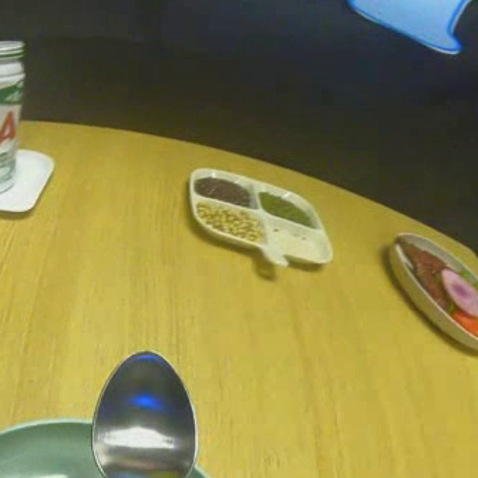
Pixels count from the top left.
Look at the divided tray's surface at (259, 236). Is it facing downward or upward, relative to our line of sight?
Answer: up
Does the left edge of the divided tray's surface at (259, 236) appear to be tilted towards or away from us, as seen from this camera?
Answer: towards
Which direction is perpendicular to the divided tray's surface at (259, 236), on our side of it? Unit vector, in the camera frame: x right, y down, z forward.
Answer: x=0.43, y=-0.74, z=-0.52
